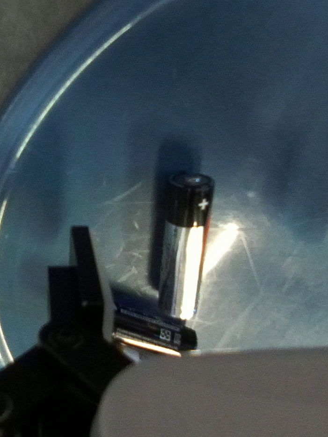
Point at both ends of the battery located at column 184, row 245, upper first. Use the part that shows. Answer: column 191, row 173 and column 177, row 318
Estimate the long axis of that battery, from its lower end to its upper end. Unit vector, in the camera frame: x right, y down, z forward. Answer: x=0.06, y=-0.92, z=-0.39
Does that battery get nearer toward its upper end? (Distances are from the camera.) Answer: yep
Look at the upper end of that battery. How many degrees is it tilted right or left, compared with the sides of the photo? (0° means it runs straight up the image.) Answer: 5° right
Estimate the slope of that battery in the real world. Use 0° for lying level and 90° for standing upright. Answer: 2°
